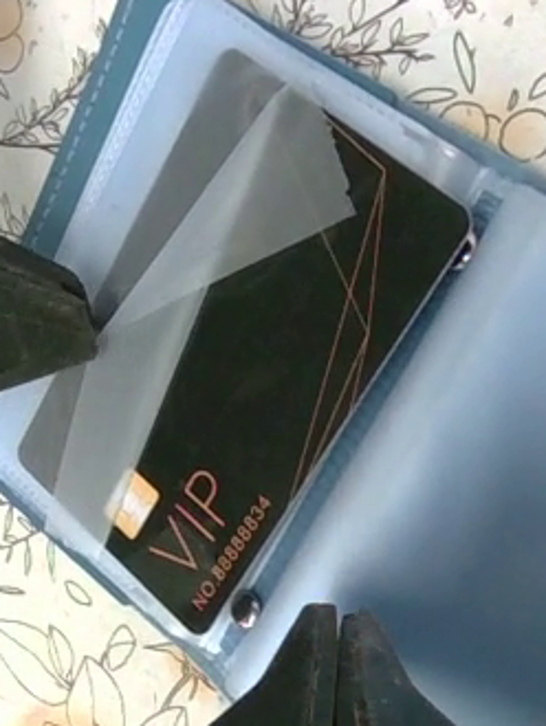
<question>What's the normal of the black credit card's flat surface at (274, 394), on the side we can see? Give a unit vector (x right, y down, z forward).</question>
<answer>x=-0.49, y=-0.04, z=-0.87</answer>
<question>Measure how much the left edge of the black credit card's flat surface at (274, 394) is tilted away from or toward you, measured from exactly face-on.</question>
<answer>29 deg away from me</answer>
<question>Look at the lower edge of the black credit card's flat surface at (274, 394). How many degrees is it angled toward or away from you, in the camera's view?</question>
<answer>0 deg</answer>
